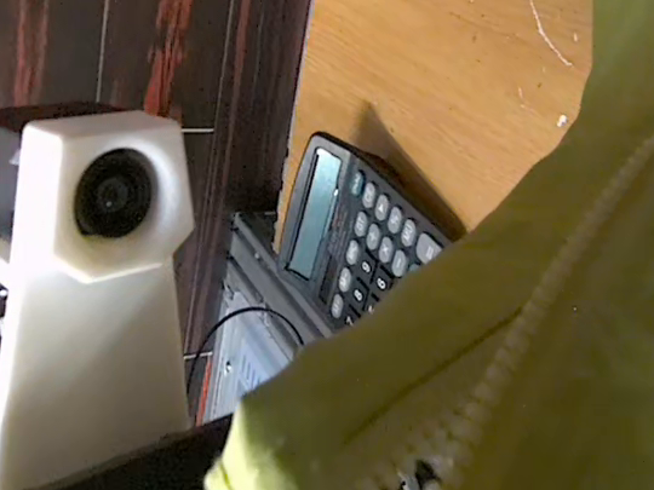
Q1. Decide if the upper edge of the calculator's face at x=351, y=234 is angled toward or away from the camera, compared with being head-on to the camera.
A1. toward

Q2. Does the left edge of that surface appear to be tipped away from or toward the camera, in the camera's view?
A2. away

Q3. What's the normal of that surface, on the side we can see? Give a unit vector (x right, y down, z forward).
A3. x=-0.81, y=0.11, z=-0.57

